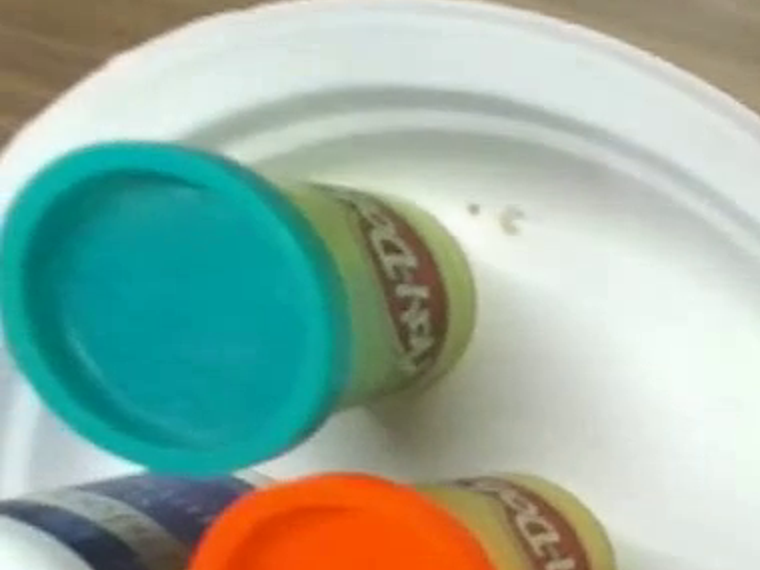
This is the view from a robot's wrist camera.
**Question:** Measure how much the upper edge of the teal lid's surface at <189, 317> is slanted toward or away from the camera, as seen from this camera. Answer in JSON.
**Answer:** {"direction": "toward", "degrees": 9}

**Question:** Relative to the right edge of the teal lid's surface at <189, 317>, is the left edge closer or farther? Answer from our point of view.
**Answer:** farther

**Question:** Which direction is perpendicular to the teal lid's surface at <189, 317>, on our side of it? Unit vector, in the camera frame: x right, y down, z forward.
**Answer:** [-0.54, 0.10, -0.83]

